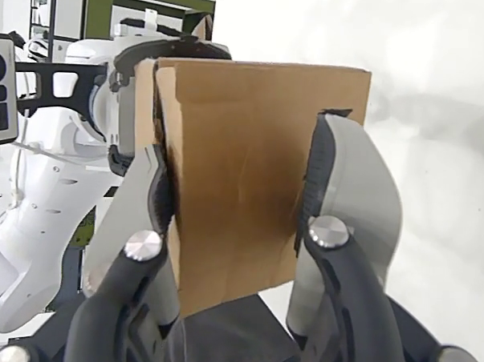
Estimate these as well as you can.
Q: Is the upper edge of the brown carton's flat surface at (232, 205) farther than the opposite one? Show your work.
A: Normal (right, down, forward): x=0.35, y=0.35, z=-0.87
Result: nope
